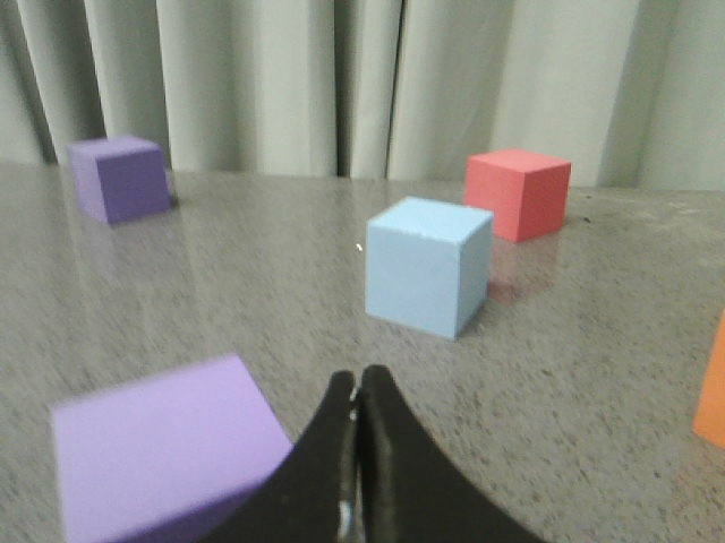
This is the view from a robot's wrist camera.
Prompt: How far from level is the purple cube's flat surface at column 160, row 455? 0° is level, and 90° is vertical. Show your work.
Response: Normal (right, down, forward): [0.01, -0.89, -0.45]
Up: [0.01, -0.90, -0.43]
Result: 1 deg

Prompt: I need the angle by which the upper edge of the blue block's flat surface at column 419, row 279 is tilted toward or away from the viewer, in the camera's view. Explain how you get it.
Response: Normal (right, down, forward): [-0.50, 0.35, -0.79]
Result: 23 deg toward the viewer

